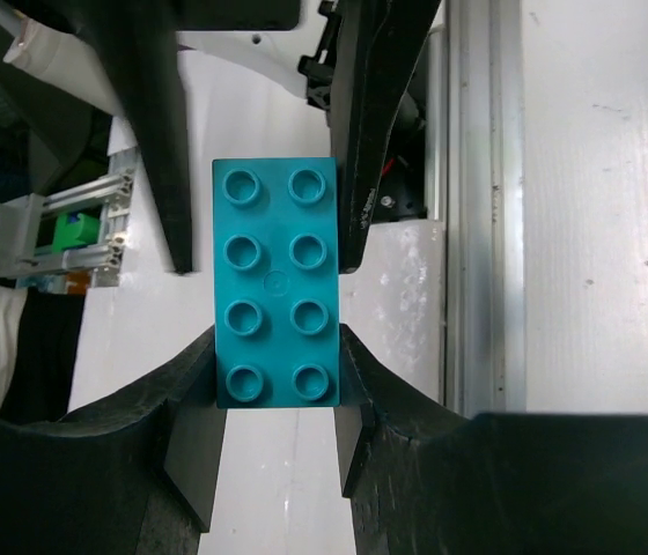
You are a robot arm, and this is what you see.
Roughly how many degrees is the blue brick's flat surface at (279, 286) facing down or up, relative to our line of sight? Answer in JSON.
{"direction": "none", "degrees": 0}
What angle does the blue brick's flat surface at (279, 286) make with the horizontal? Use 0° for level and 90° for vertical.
39 deg.
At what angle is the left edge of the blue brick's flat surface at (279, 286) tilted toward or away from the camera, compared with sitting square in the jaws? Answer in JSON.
{"direction": "toward", "degrees": 2}
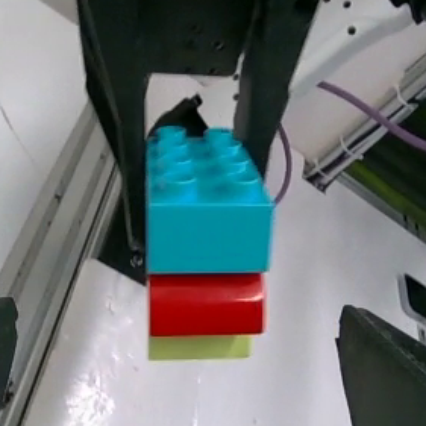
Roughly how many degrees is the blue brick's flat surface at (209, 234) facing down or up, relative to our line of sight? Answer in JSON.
{"direction": "down", "degrees": 21}
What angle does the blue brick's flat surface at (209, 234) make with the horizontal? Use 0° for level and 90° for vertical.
64 deg.
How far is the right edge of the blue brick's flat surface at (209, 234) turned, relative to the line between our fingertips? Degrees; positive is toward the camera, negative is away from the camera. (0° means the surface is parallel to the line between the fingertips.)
-4
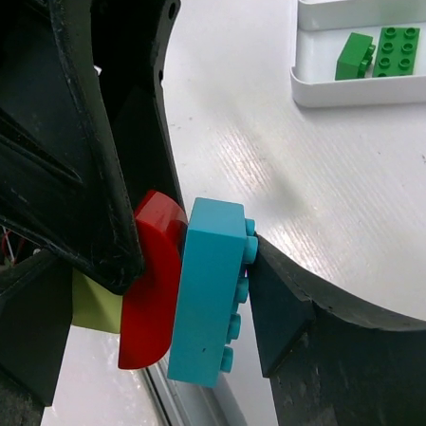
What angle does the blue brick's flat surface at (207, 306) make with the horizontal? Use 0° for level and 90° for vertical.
29 deg.
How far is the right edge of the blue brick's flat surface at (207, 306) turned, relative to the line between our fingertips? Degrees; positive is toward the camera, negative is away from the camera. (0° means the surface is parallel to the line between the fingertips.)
8
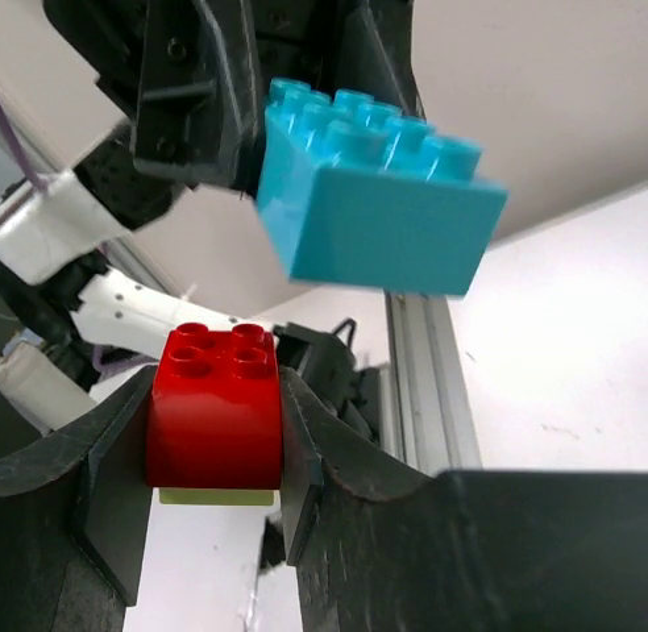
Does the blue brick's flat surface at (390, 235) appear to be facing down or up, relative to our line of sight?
Down.
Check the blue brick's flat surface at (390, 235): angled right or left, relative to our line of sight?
Right.
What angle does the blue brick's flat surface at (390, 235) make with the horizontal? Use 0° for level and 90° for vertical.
88 deg.
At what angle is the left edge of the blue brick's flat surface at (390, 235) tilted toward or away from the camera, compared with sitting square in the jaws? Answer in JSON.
{"direction": "toward", "degrees": 5}
